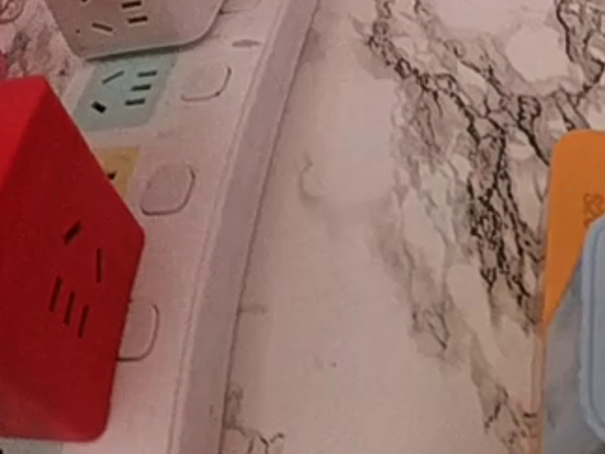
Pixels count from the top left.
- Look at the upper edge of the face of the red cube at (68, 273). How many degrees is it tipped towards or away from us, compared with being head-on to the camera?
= 0 degrees
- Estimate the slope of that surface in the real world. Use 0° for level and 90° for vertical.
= 89 degrees
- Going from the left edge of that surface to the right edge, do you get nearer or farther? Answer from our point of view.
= farther
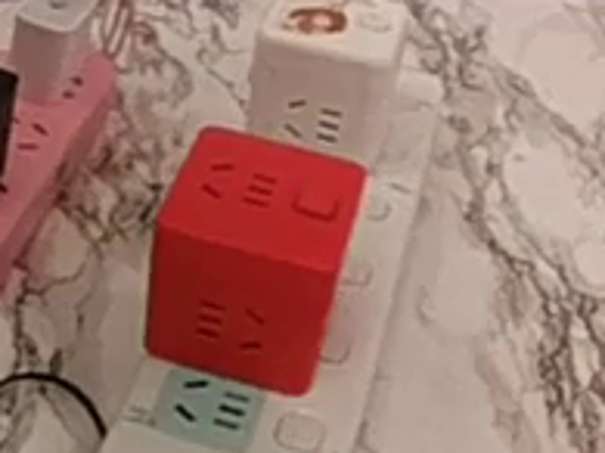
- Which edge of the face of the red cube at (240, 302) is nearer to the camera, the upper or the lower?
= upper
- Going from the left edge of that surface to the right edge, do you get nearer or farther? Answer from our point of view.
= nearer
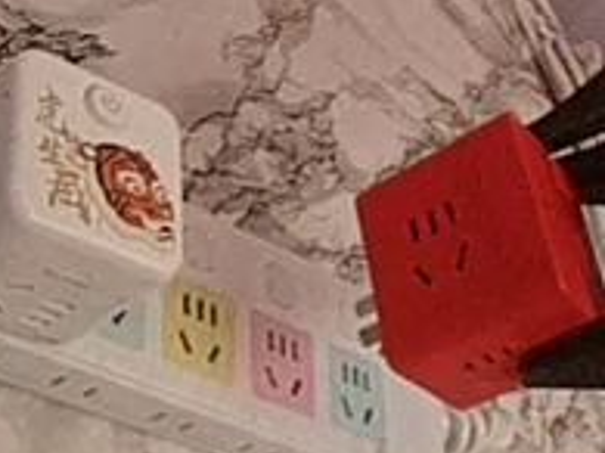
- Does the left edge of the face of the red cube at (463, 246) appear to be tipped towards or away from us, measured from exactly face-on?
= away
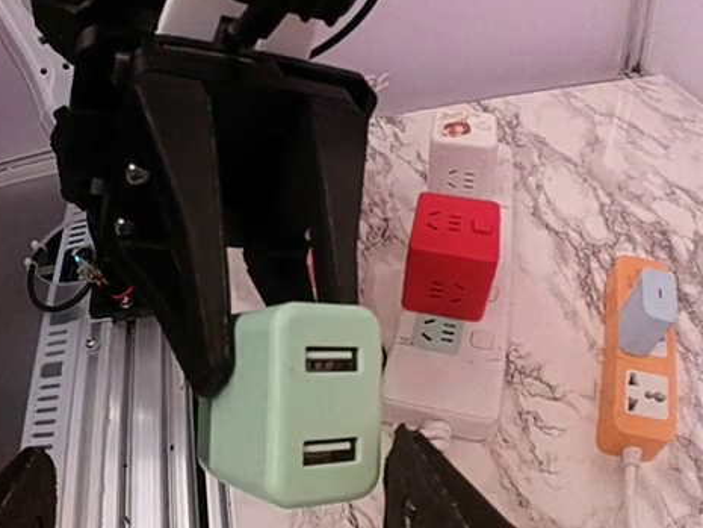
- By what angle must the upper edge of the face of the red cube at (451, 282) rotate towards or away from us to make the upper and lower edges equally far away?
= turn it away from us by 45 degrees
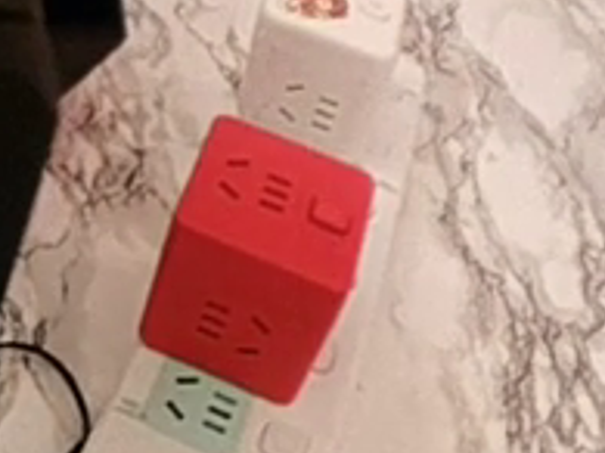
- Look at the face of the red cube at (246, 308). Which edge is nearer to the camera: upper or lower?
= upper
